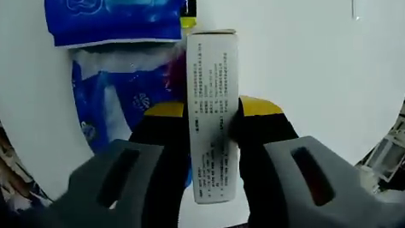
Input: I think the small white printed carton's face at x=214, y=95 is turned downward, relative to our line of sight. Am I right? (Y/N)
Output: Y
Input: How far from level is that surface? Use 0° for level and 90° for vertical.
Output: 14°
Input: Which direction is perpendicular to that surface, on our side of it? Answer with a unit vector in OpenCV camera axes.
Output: [0.05, 0.32, -0.95]
